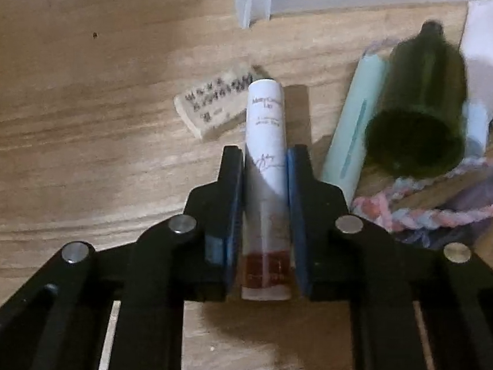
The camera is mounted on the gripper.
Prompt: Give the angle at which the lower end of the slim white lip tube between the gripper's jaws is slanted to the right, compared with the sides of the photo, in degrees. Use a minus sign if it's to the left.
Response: 1

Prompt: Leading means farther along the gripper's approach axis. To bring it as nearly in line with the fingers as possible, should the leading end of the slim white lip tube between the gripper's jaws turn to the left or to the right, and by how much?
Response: Turn it 1° to the right.

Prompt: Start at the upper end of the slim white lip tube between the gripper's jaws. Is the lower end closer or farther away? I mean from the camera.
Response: Closer.

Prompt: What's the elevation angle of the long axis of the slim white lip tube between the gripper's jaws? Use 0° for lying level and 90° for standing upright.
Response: 0°.

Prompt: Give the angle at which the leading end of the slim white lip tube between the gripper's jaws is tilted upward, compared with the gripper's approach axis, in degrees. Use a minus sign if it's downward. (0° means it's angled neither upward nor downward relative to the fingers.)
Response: 33

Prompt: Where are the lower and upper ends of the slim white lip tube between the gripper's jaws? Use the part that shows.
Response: (269,300) and (263,79)

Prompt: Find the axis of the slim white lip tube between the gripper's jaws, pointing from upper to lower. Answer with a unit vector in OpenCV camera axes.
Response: x=-0.01, y=0.92, z=-0.39

